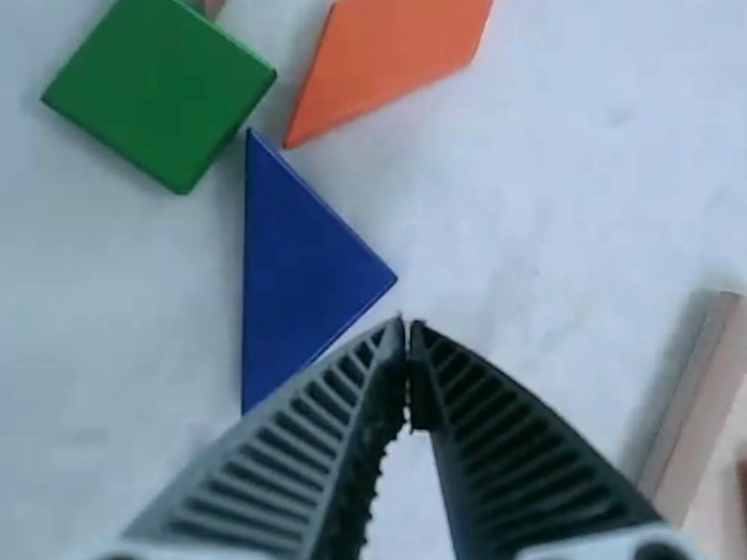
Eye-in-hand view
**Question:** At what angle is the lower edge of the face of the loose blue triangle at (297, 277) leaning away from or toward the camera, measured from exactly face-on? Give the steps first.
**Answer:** Normal (right, down, forward): (0.00, 0.06, -1.00)
Result: Away by 3 degrees.

